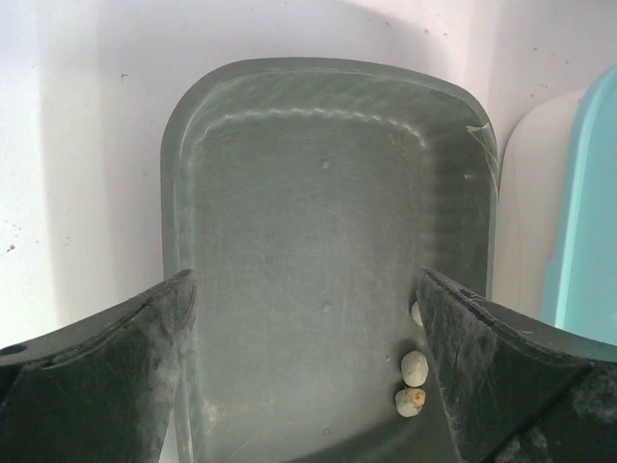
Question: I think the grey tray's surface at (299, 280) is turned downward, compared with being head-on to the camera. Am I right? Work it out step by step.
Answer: Normal (right, down, forward): (0.44, 0.14, -0.89)
Result: yes

